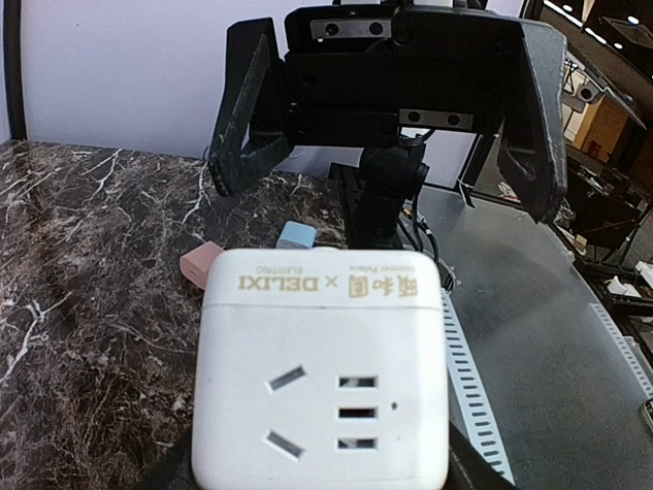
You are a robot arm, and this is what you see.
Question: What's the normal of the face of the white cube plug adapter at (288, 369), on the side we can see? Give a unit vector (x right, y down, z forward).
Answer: [0.00, -0.41, -0.91]

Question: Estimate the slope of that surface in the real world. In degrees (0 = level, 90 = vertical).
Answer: 32°.

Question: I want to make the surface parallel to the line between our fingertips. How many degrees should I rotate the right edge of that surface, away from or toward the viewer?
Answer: Turn it away from the viewer by 1°.

